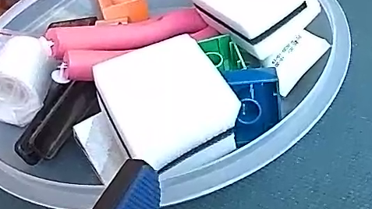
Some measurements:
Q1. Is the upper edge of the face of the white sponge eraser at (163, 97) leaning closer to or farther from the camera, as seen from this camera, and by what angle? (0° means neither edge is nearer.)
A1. 36 degrees farther from the camera

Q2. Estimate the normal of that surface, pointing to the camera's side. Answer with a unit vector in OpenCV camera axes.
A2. x=-0.07, y=-0.57, z=-0.82

